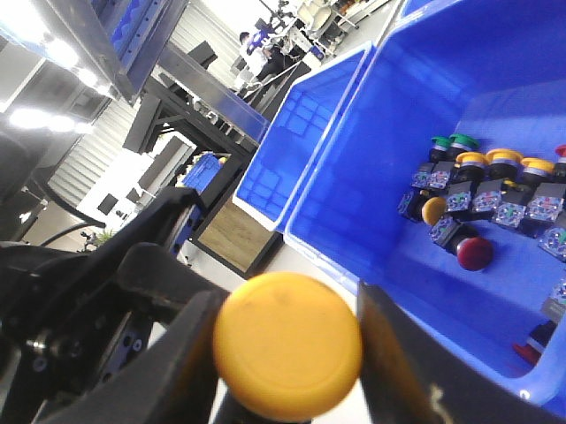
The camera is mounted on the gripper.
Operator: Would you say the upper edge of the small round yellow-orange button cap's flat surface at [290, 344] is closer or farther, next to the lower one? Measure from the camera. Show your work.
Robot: Normal (right, down, forward): [-0.02, -0.53, -0.85]
Result: Farther
